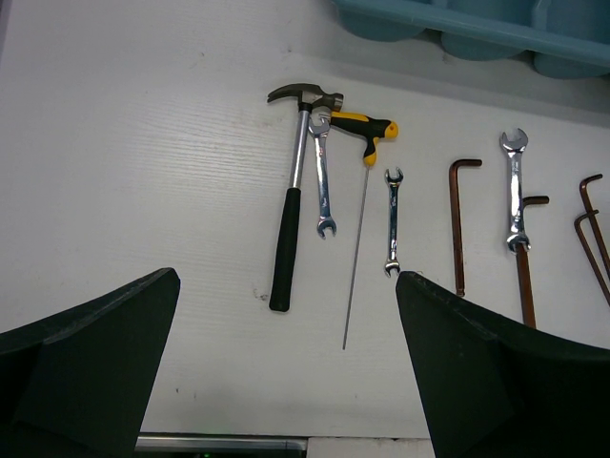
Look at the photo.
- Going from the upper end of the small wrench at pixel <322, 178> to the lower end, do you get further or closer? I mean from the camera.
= Closer
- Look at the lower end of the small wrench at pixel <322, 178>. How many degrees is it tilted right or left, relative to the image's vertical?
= 4 deg right
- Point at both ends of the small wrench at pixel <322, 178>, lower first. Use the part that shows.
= <327, 238> and <318, 116>
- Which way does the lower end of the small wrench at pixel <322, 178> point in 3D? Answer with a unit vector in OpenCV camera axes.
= (0.06, 0.99, -0.12)
